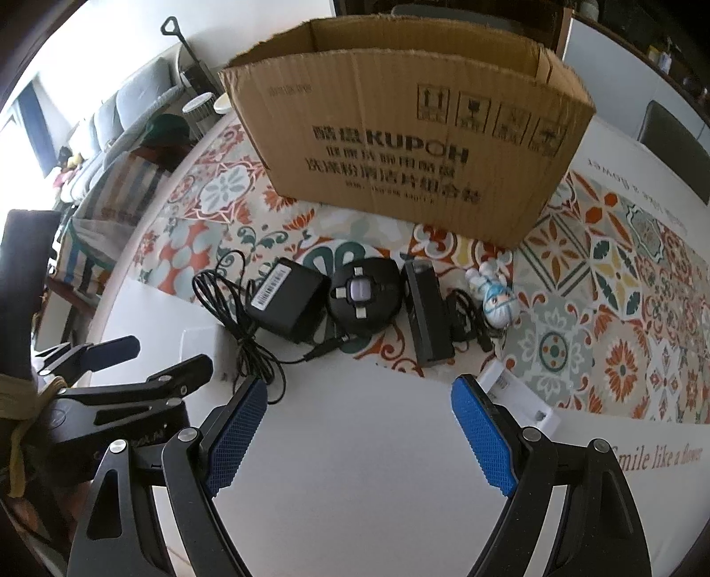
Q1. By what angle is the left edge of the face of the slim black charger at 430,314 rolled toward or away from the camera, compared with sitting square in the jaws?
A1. 2 degrees away from the camera

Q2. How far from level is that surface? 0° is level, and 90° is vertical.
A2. 4 degrees

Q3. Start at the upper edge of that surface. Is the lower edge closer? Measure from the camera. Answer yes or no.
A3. Yes

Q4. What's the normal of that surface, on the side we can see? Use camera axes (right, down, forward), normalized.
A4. [-0.05, -0.42, -0.91]

